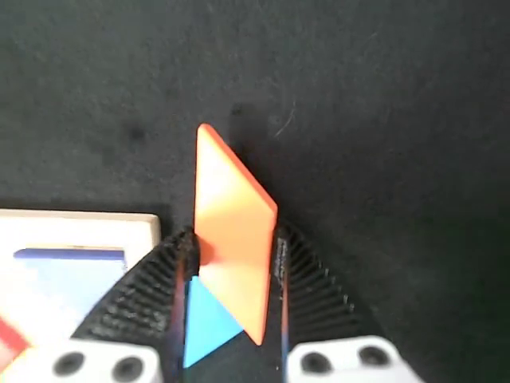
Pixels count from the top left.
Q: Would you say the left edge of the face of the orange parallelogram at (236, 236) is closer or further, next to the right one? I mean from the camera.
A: further
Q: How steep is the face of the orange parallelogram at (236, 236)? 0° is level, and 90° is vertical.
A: 11°
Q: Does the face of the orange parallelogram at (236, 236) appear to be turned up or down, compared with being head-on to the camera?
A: down
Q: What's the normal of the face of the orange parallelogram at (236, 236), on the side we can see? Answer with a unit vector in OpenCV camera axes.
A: x=-0.28, y=0.34, z=-0.90
